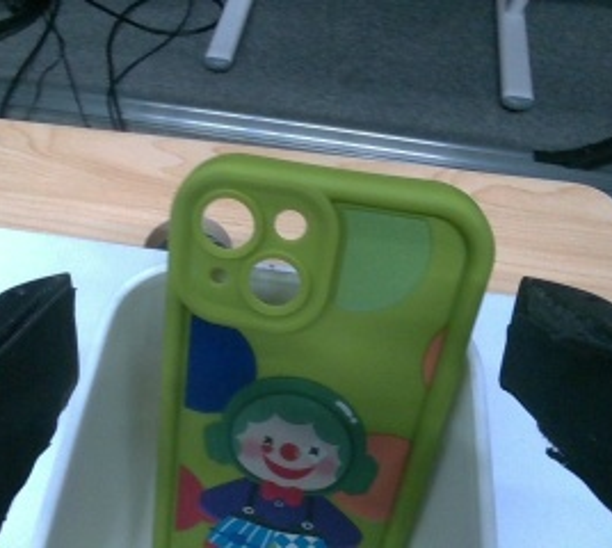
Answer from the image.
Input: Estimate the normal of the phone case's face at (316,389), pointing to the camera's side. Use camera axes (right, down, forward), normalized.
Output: [-0.07, 0.35, -0.93]
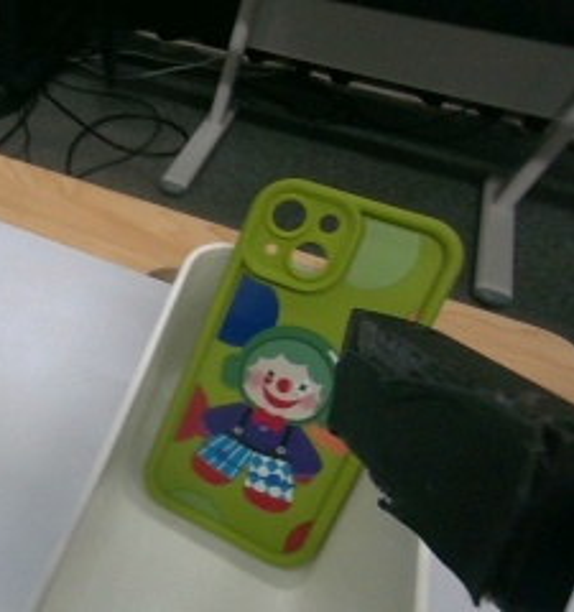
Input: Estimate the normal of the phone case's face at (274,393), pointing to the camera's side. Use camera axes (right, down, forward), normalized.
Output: [0.00, 0.07, -1.00]
